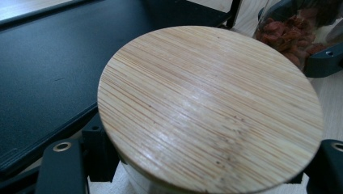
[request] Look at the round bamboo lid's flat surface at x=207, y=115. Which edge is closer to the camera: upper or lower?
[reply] the lower edge
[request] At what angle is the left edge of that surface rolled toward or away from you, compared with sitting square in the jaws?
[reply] 0 degrees
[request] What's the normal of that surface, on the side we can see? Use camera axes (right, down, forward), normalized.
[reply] [0.01, -0.63, -0.77]
